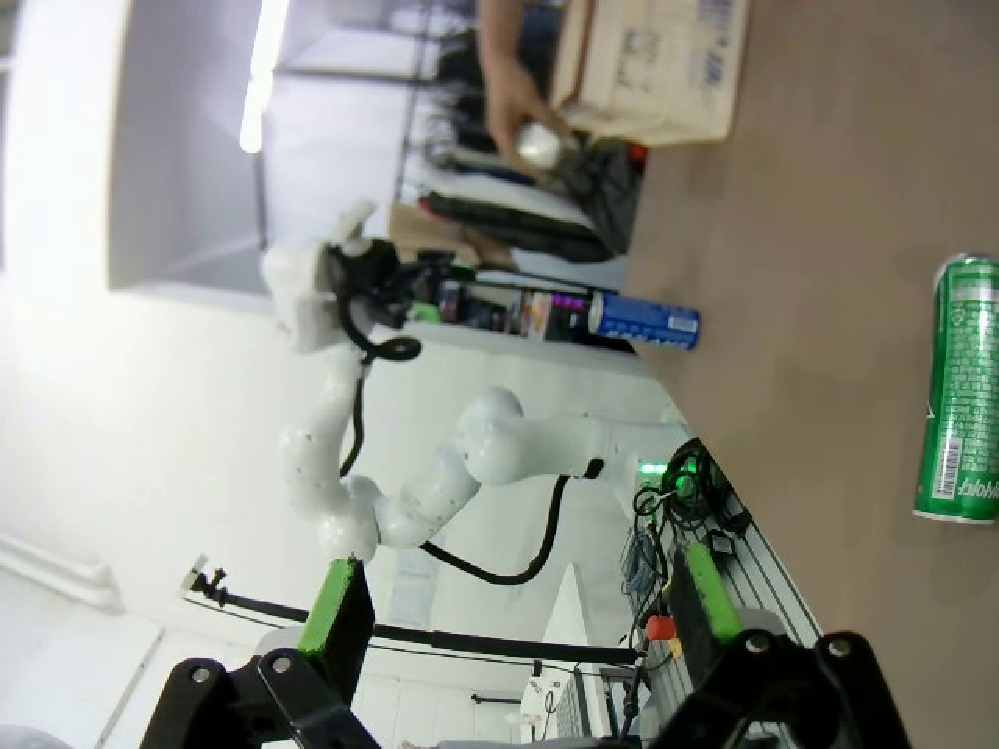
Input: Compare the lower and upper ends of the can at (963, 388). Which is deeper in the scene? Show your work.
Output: Ends: upper (960, 255); lower (951, 521)
Axis, lower to upper (right, down, forward): x=0.15, y=-0.98, z=0.11
Result: Upper.
